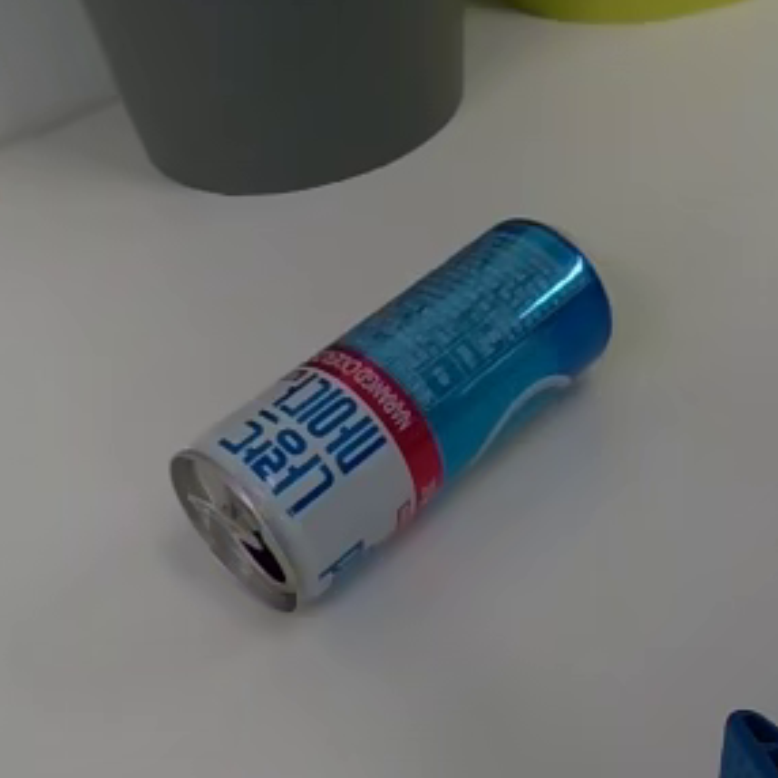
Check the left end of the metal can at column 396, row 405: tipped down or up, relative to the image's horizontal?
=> down
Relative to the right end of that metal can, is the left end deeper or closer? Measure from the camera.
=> closer
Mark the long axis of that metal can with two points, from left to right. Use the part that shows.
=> column 216, row 554 and column 581, row 253
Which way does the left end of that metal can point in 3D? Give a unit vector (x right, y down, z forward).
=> x=-0.68, y=0.55, z=-0.49
